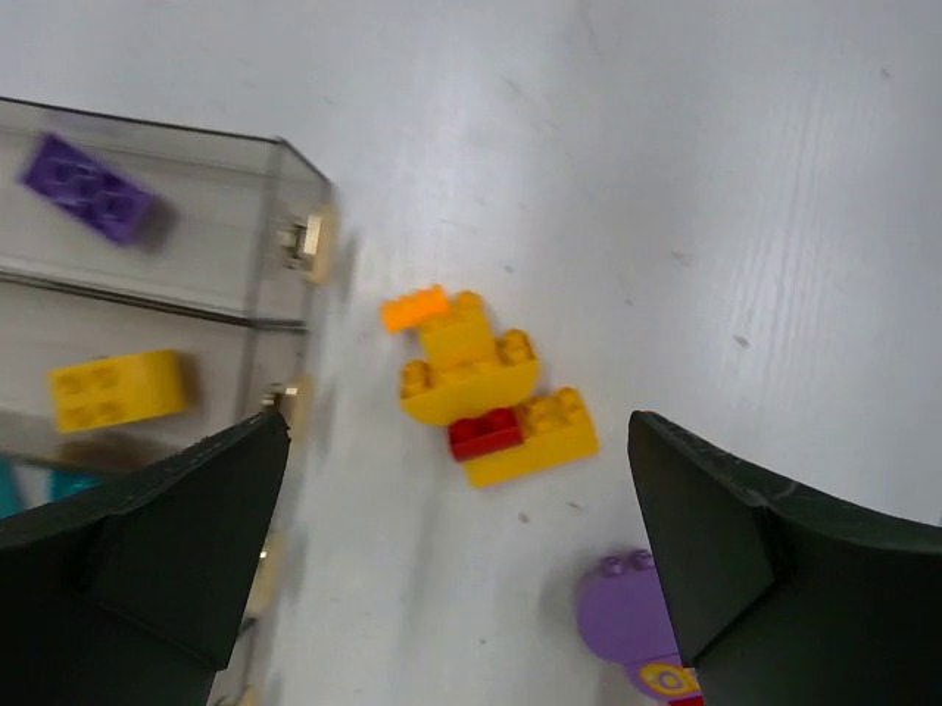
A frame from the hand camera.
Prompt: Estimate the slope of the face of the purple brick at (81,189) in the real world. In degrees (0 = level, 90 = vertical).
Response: 1°

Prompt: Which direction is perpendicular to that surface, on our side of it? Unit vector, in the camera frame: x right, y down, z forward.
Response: (-0.05, 0.03, -1.00)

